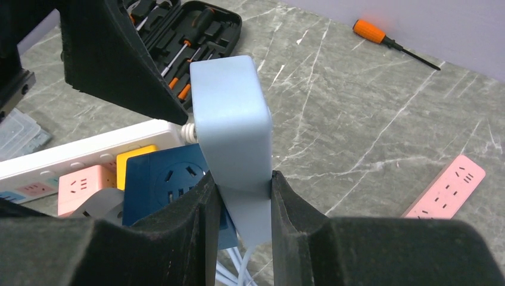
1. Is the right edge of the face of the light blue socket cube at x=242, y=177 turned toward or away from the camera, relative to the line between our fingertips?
away
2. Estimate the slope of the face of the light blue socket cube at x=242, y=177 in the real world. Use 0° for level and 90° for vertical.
74°
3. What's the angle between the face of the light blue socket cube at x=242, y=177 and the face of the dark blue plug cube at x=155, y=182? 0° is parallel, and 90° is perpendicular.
82°
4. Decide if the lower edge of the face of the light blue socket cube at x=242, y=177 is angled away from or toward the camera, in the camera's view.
away
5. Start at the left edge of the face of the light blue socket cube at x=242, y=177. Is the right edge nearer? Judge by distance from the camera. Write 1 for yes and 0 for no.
0
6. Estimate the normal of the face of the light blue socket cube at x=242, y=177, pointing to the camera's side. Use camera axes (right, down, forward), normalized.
[0.15, 0.75, -0.64]
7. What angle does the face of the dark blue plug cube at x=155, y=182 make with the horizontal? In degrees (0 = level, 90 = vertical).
9°
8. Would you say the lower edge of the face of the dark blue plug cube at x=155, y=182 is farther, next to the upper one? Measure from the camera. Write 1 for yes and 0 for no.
0
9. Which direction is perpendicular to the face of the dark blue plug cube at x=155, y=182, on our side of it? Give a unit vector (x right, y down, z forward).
[-0.03, -0.53, -0.85]
